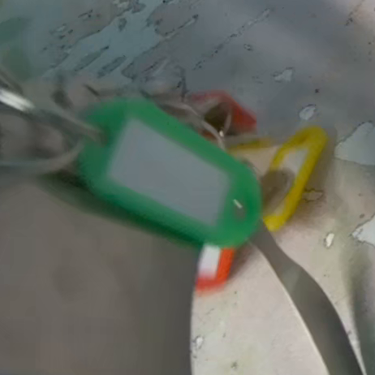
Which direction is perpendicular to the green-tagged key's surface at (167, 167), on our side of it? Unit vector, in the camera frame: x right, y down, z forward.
x=0.58, y=-0.24, z=-0.78
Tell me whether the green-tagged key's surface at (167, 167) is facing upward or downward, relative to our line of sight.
Up
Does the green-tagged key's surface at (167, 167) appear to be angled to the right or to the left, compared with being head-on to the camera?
Right
